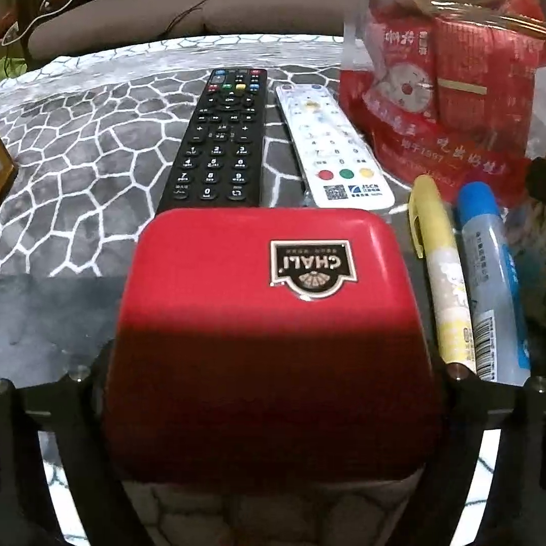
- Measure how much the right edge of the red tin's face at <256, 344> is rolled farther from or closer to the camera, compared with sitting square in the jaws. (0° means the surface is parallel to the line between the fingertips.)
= farther by 1°
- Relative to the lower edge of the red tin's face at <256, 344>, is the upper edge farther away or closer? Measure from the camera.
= farther away
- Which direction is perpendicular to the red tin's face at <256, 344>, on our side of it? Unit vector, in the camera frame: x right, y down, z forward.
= (0.03, -0.51, -0.86)
